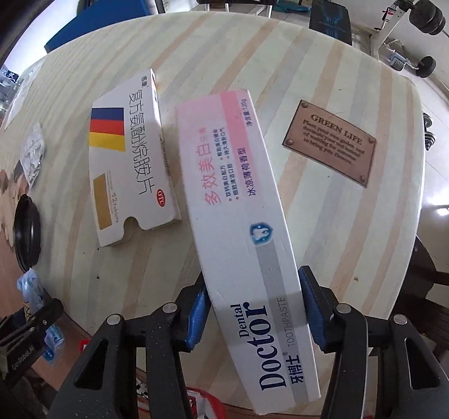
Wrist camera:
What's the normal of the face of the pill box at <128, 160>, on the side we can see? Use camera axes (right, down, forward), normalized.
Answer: [-0.13, -0.11, -0.99]
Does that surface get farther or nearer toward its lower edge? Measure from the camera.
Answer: nearer
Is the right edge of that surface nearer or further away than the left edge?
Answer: nearer
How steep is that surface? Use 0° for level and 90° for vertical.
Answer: 1 deg
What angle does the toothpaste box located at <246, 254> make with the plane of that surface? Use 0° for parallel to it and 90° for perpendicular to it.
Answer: 2 deg
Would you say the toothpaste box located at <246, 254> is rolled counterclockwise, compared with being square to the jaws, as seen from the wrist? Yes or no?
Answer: yes
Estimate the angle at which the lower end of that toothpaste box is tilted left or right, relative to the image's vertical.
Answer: right by 13 deg
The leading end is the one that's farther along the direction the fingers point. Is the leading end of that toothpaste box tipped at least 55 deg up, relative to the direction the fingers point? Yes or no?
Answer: yes
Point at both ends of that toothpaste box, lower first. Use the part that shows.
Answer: <287, 410> and <212, 93>
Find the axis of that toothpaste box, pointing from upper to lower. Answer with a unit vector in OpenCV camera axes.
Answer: [0.21, 0.96, -0.17]
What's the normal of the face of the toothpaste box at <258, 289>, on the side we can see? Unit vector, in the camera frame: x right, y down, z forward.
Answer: [-0.16, -0.15, -0.98]
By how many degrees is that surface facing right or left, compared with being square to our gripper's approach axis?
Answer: left by 1 deg
